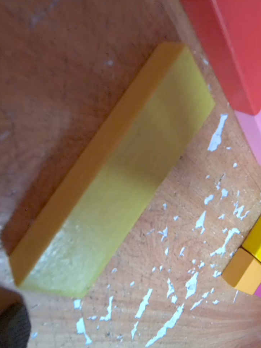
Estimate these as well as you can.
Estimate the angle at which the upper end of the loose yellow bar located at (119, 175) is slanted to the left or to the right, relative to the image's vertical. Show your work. Ends: upper (201, 59); lower (32, 297)
Result: 35 degrees to the right.
